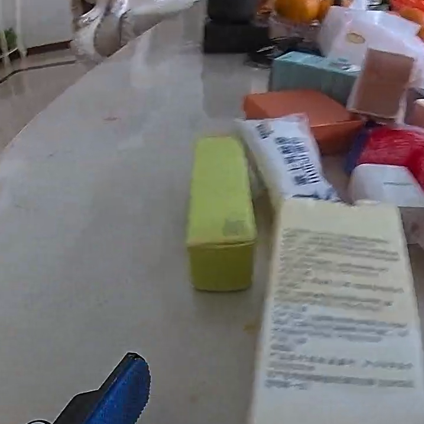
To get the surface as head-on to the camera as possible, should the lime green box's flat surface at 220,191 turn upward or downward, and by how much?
Turn it downward by 54°.
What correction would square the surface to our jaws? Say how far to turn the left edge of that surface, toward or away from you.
Turn it away from me by 4°.
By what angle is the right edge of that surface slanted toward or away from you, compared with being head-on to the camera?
Toward me by 4°.
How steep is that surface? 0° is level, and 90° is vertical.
2°.
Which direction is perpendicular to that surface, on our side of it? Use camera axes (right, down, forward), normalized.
(-0.06, -0.77, -0.63)
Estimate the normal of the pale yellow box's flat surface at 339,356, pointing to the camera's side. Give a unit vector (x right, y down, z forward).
(-0.06, -0.76, -0.65)
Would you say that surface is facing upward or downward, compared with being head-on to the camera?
Upward.
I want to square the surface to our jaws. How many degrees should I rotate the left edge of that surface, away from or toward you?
Turn it away from me by 5°.
